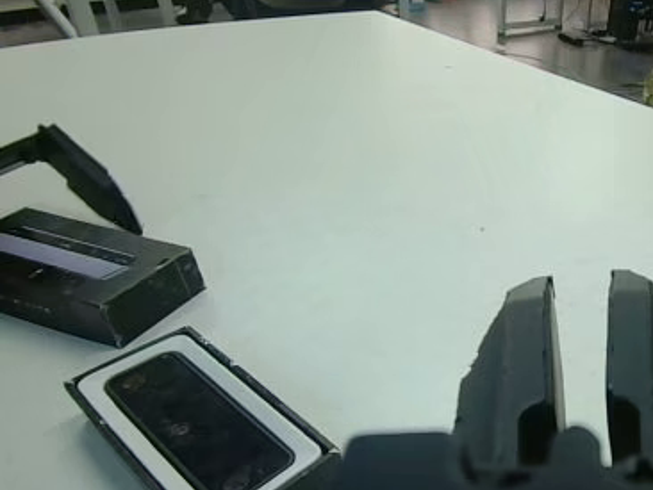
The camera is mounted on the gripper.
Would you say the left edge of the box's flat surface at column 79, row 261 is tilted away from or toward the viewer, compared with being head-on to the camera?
Away.
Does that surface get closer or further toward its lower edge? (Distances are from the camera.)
Closer.
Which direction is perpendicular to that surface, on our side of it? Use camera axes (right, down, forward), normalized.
[-0.15, -0.83, -0.54]
